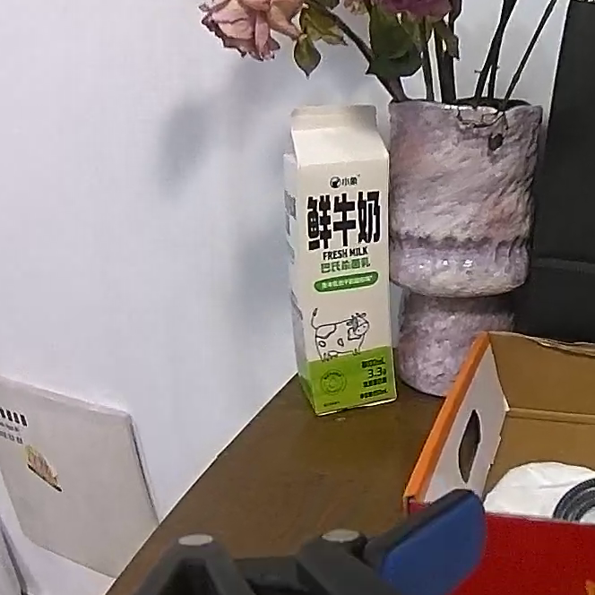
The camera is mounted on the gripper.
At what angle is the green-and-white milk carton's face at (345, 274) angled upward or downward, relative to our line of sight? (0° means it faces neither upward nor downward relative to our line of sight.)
Downward by 16°
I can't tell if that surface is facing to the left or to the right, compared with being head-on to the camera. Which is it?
To the right
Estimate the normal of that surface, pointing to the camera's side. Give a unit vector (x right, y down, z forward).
(0.17, 0.29, -0.94)
